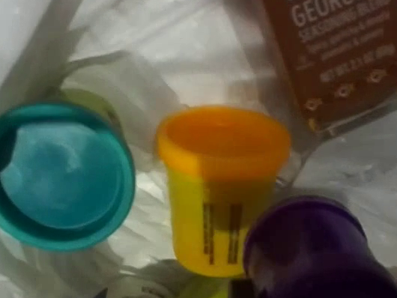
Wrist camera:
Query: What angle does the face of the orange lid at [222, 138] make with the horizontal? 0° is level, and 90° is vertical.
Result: 75°
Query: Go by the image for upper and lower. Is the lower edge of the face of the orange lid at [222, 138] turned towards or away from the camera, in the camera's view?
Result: towards
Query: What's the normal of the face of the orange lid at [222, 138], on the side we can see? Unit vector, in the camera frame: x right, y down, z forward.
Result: [0.06, -0.84, -0.54]
